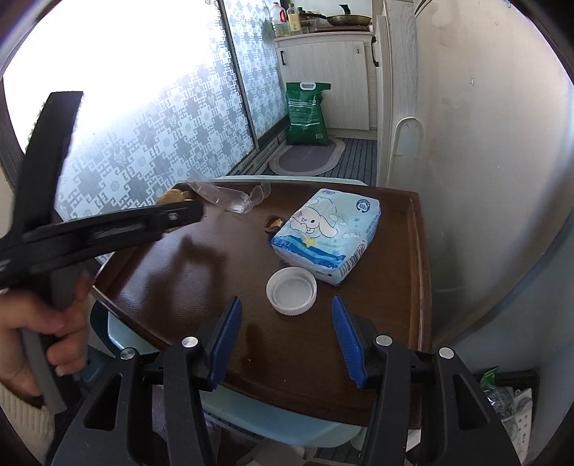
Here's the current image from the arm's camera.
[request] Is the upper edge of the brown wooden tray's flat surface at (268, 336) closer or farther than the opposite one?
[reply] farther
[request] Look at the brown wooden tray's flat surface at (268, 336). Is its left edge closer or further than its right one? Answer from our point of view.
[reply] further
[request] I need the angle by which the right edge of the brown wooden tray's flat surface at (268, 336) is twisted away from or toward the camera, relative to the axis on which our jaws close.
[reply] 9 deg toward
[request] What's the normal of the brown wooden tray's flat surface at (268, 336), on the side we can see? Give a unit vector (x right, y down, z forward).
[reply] x=-0.16, y=-0.70, z=-0.69
